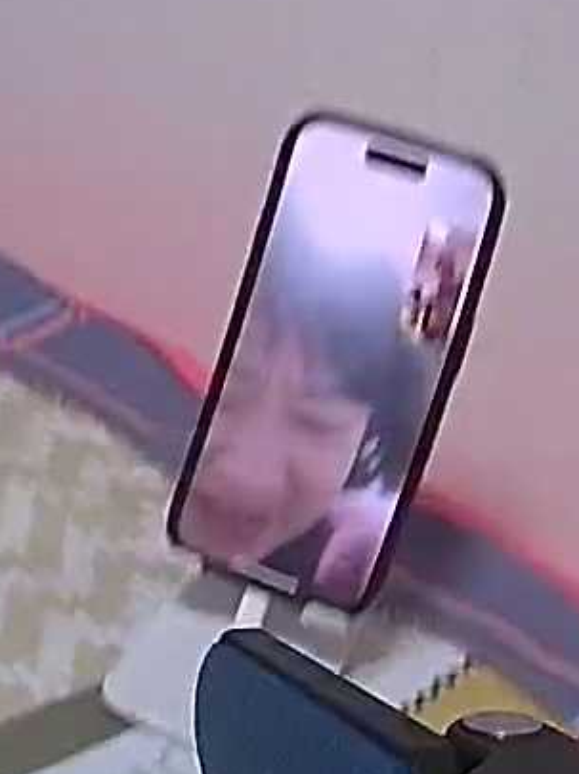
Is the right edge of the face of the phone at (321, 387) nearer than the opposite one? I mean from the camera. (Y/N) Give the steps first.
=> Normal (right, down, forward): [-0.33, 0.00, -0.94]
Result: Y
